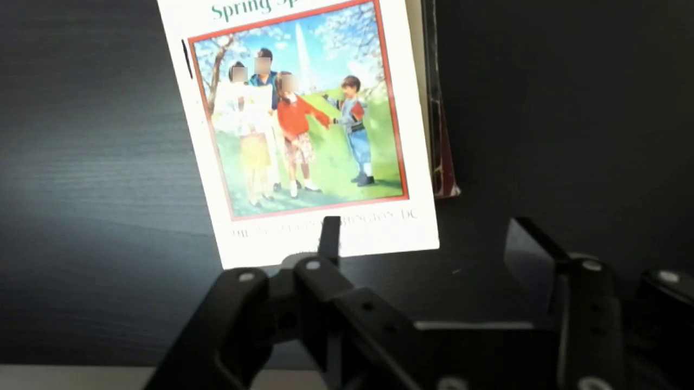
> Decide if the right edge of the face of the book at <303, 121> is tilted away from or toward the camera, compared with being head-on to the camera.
toward the camera
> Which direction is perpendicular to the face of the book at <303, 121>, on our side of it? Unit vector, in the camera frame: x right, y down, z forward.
x=-0.13, y=0.25, z=-0.96
